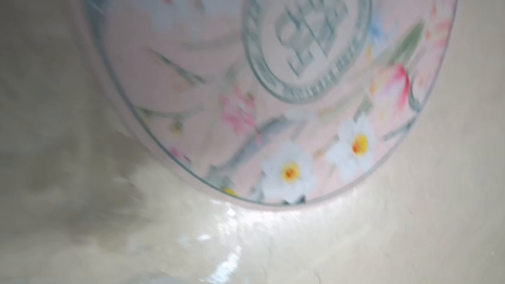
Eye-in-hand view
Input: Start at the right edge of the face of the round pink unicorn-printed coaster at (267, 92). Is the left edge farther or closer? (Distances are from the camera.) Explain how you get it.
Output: Normal (right, down, forward): [0.19, 0.21, -0.96]
Result: closer
